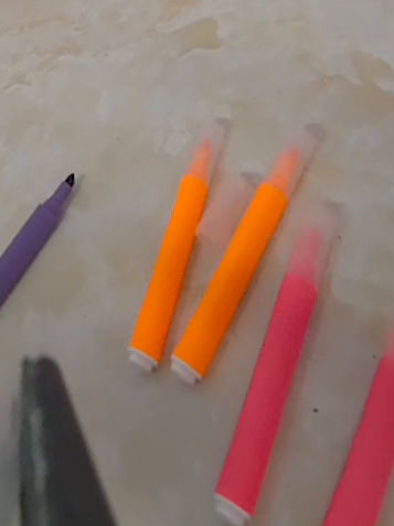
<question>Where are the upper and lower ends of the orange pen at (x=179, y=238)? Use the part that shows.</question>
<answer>(x=218, y=116) and (x=139, y=368)</answer>
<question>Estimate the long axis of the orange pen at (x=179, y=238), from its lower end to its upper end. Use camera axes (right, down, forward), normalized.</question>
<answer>(0.31, -0.86, 0.41)</answer>
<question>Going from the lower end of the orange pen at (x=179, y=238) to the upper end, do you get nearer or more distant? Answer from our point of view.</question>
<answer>More distant</answer>
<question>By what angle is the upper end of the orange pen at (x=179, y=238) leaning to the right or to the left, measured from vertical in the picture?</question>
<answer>17° right</answer>
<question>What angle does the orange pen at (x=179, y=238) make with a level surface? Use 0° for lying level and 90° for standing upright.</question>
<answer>3°</answer>
